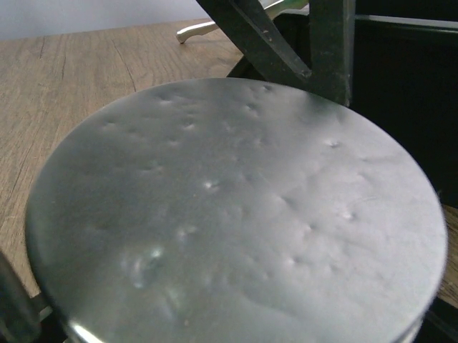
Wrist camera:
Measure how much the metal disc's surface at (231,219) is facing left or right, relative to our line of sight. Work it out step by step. Normal (right, down, forward): (0.00, -0.71, -0.70)
Result: 1° right
